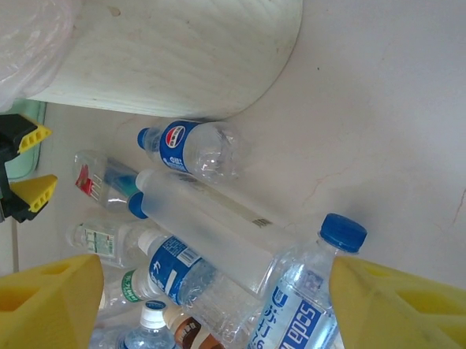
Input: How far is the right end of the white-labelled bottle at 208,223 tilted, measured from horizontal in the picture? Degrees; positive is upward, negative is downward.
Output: -34
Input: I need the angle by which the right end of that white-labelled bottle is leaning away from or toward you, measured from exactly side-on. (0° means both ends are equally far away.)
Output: 32° toward
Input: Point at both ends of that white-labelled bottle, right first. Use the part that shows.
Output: 283,272 and 138,175
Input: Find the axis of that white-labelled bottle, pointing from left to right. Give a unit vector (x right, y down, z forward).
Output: x=0.76, y=0.40, z=-0.51
